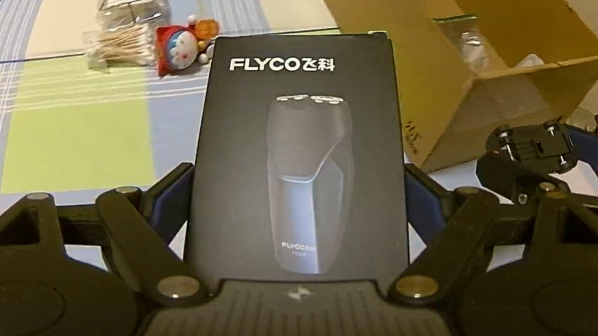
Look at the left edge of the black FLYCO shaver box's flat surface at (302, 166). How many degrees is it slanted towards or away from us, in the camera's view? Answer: 3 degrees away from us
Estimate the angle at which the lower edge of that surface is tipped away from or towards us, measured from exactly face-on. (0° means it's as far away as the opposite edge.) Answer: 20 degrees towards us
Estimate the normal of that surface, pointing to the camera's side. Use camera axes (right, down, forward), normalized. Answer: x=-0.05, y=-0.33, z=-0.94
